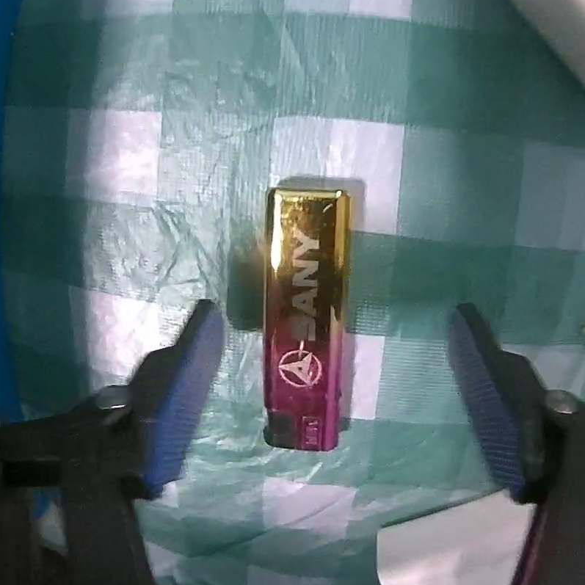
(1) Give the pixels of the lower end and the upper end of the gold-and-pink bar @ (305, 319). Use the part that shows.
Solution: (300, 451) and (311, 185)
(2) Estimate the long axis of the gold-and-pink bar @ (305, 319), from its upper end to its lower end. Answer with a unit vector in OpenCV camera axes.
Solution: (-0.04, 0.95, 0.30)
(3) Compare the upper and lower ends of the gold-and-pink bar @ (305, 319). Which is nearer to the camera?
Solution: Upper.
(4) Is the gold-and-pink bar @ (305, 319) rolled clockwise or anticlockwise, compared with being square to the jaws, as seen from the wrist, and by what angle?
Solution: Clockwise by 3°.
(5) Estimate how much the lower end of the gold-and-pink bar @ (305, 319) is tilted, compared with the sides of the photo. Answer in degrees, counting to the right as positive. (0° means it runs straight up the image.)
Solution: -2
